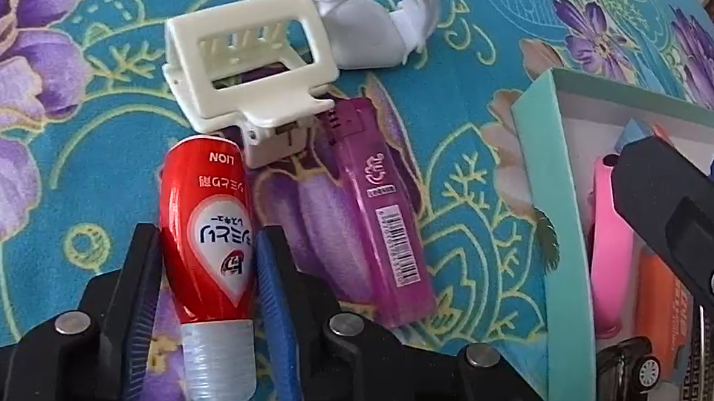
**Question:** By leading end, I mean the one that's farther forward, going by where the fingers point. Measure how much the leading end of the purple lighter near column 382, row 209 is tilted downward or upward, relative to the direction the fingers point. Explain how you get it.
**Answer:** Ends: upper column 345, row 97; lower column 413, row 322
Axis, lower to upper (right, down, forward): [-0.29, -0.93, 0.22]
Fingers: [-0.32, -0.43, 0.84]
Result: 46° up

